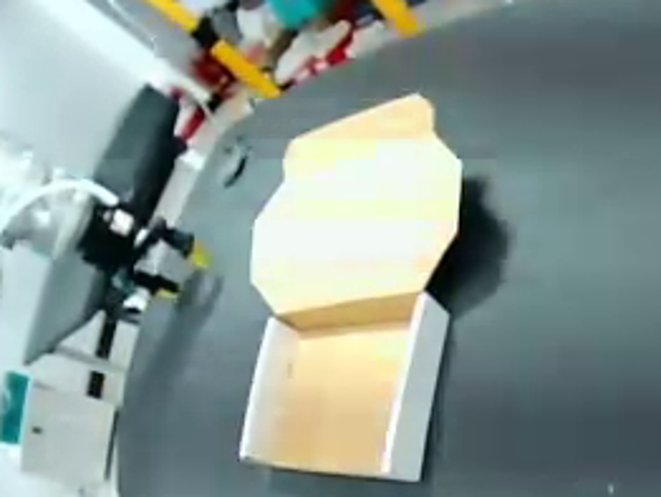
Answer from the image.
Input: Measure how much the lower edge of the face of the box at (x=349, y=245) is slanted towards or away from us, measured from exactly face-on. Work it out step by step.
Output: Normal (right, down, forward): (-0.71, -0.15, -0.69)
Result: 13 degrees towards us
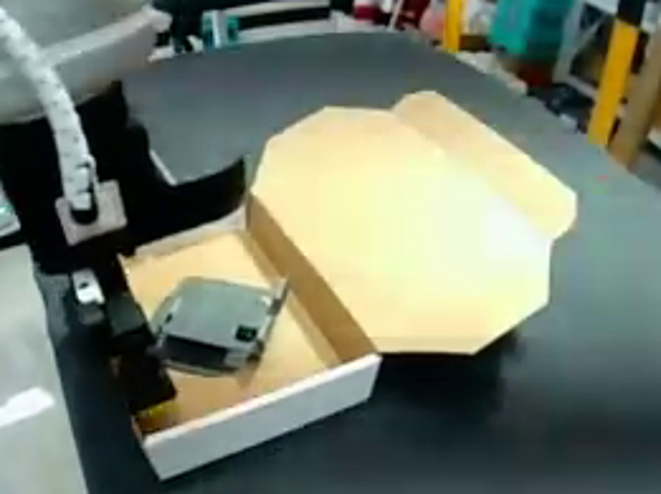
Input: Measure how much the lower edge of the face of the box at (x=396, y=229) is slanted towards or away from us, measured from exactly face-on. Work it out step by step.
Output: Normal (right, down, forward): (-0.19, -0.64, -0.75)
Result: 42 degrees towards us
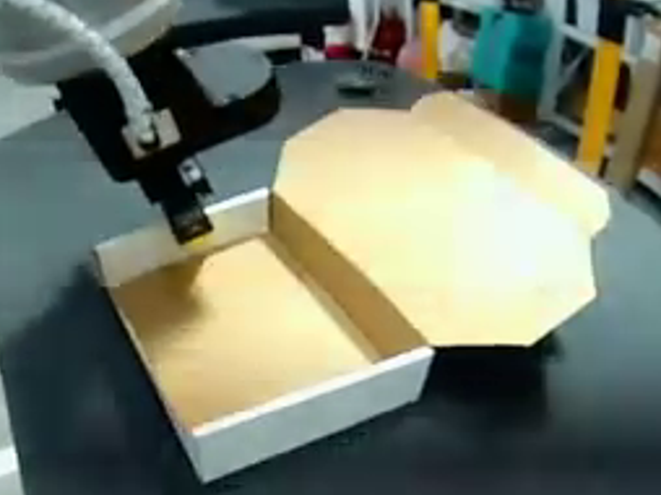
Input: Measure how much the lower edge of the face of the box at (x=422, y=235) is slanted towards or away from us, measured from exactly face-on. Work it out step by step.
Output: Normal (right, down, forward): (-0.22, -0.67, -0.71)
Result: 44 degrees towards us
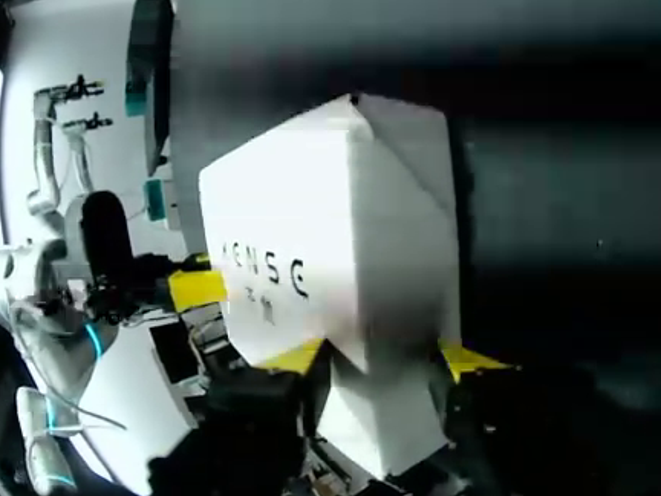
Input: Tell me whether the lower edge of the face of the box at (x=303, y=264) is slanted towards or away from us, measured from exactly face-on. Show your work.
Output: Normal (right, down, forward): (-0.81, 0.21, -0.54)
Result: away from us
